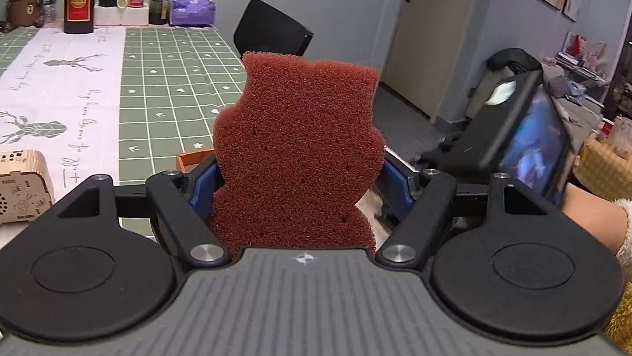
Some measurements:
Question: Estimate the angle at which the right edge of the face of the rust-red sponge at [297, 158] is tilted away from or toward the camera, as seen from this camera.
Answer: Away from the camera by 3 degrees.

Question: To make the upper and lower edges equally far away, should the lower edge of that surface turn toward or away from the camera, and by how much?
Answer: Turn it toward the camera by 14 degrees.

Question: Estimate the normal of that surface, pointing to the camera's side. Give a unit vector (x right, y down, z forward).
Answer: [0.11, 0.29, -0.95]

